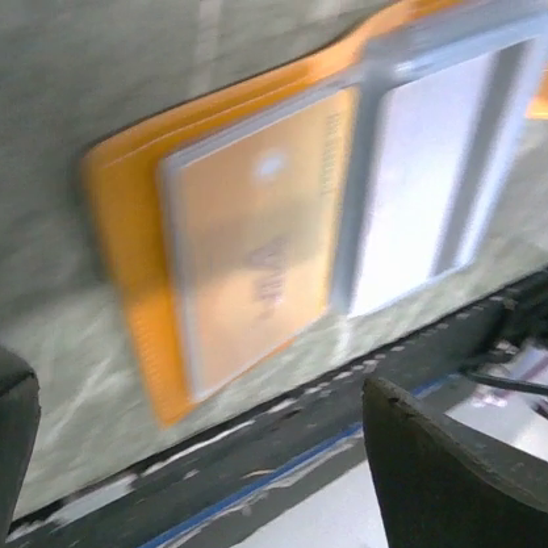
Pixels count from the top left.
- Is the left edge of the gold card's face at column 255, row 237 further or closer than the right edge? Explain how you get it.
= Normal (right, down, forward): (0.61, 0.56, -0.55)
Result: closer
